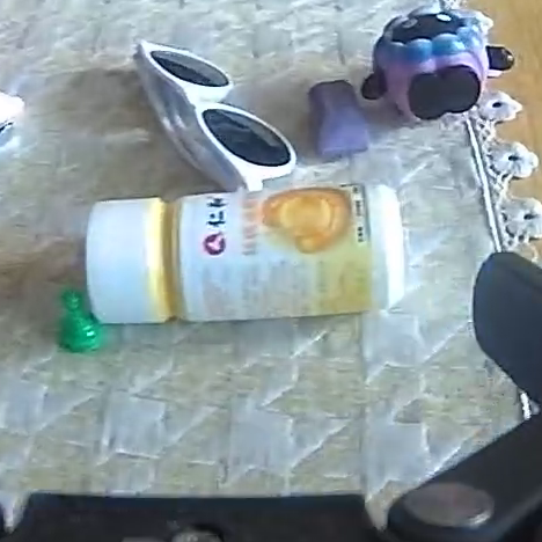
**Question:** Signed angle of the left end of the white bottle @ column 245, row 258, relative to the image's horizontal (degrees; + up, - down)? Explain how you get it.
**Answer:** Ends: left column 86, row 267; right column 404, row 245
Result: -4

